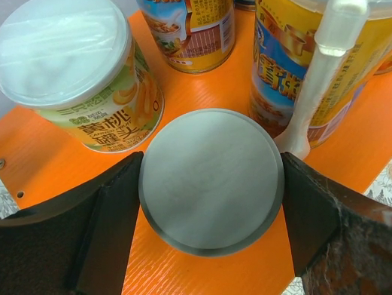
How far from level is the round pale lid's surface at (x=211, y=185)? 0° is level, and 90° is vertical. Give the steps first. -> Normal (right, down, forward): (-0.15, -0.22, -0.96)
Up: (-0.15, -0.30, -0.94)
Result: 5°
